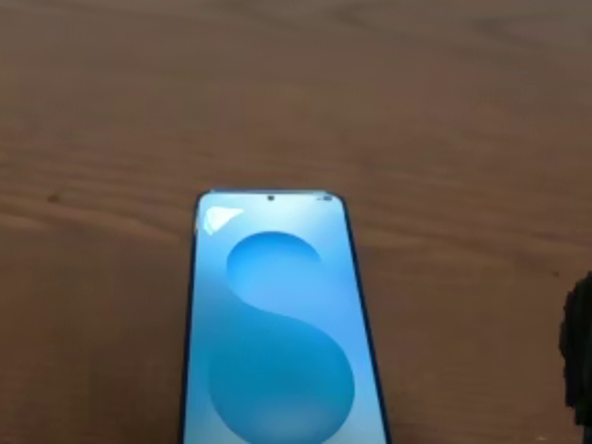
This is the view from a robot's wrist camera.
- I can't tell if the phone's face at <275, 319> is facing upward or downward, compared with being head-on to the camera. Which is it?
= Up
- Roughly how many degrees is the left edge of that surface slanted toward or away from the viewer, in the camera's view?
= 5° toward
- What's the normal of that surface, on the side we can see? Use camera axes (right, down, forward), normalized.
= (0.08, -0.69, -0.71)
